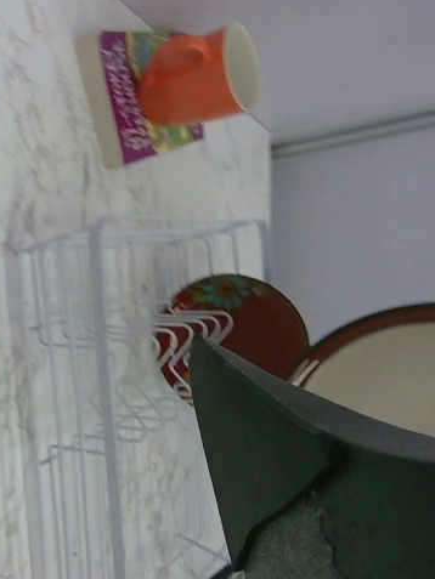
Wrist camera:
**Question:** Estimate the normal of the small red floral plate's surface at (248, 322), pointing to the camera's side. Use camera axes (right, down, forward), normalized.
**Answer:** x=-0.20, y=0.05, z=-0.98

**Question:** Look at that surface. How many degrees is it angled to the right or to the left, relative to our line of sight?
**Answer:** 9° to the left.

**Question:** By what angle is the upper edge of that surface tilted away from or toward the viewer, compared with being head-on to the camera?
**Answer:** 6° toward the viewer.

